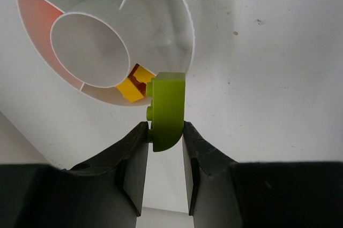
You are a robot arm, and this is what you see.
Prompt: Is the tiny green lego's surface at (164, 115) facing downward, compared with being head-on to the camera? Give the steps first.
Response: Normal (right, down, forward): [0.00, 0.36, -0.93]
Result: yes

